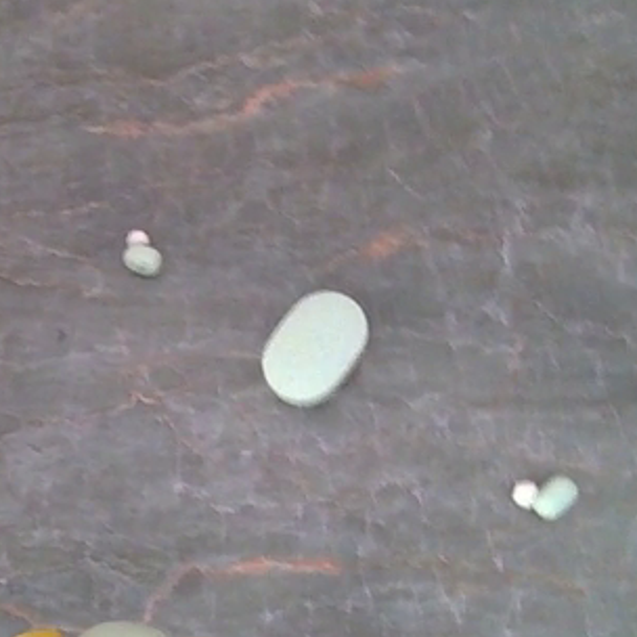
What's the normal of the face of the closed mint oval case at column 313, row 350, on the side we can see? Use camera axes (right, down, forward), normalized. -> [-0.05, -0.26, -0.96]
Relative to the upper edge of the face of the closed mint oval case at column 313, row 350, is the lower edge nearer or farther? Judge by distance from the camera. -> Nearer.
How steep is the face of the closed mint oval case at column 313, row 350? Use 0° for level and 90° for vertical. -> 2 degrees.
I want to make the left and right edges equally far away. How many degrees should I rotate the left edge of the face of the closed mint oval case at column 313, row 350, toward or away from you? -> Turn it 3 degrees toward me.
